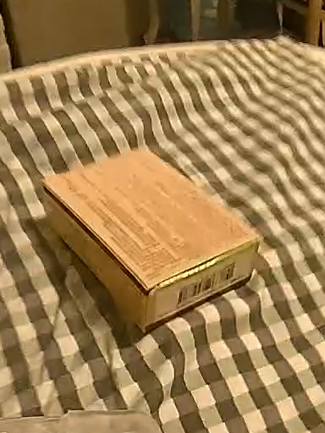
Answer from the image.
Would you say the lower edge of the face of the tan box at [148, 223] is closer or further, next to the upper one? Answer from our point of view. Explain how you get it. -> Normal (right, down, forward): [0.05, -0.77, -0.64]
Result: closer
